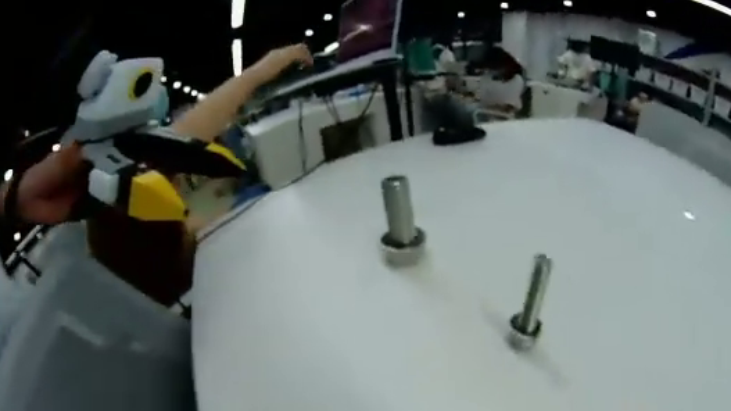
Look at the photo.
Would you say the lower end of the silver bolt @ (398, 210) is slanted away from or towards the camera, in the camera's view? away
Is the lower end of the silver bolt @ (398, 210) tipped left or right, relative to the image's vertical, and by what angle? right by 9°
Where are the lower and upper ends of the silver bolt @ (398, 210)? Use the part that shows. (404, 245) and (393, 176)
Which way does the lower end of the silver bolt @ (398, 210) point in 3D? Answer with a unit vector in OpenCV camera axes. (0.21, 0.89, 0.41)
